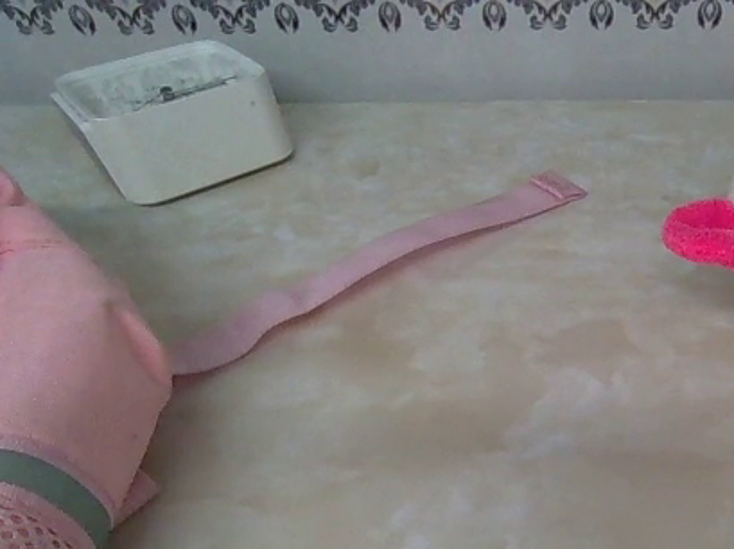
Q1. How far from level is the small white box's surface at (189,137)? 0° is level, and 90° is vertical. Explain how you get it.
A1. Normal (right, down, forward): x=0.31, y=0.17, z=-0.93
Up: x=-0.20, y=-0.81, z=-0.54
Result: 72°

